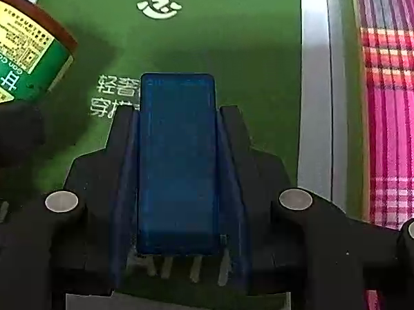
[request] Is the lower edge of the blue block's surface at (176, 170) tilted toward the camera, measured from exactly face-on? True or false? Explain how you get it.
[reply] Normal (right, down, forward): x=0.04, y=-0.45, z=-0.89
Result: true
